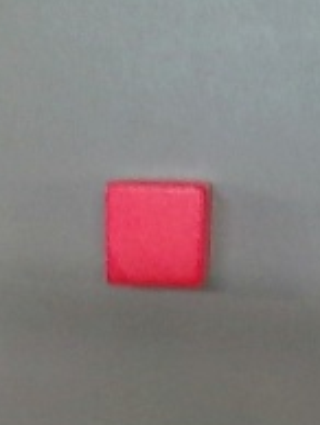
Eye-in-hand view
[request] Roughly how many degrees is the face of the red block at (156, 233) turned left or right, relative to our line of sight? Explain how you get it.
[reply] Normal (right, down, forward): [-0.10, 0.06, -0.99]
Result: left by 6 degrees
